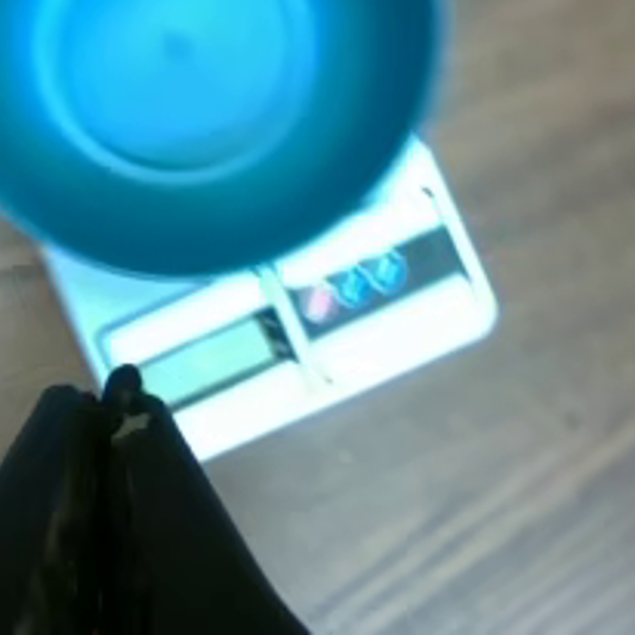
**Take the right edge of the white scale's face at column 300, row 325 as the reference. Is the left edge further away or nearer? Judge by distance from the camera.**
nearer

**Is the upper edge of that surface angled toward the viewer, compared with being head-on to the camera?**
yep

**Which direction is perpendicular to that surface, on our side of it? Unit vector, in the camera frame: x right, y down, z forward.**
[0.21, 0.20, -0.96]

